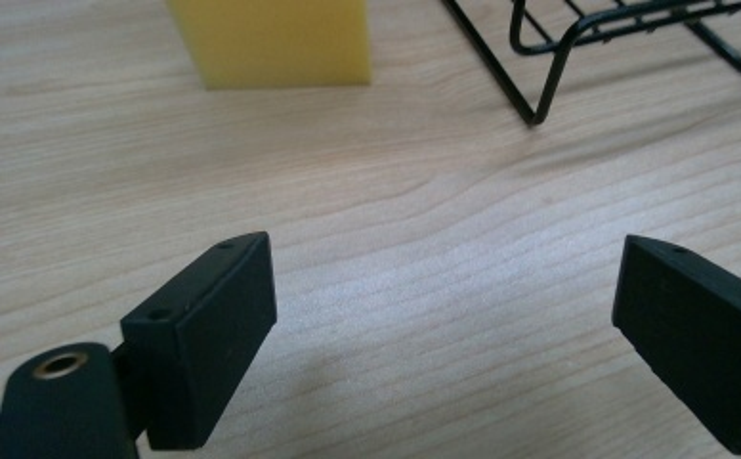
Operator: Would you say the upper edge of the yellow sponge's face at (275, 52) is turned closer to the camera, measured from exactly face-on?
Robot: yes
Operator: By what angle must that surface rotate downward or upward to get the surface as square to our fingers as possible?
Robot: turn it up by 40 degrees
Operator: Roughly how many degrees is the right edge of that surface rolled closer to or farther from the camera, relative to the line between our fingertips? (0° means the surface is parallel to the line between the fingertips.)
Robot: farther by 4 degrees
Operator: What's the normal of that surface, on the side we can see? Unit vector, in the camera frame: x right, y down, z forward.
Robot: [0.02, 0.85, -0.53]
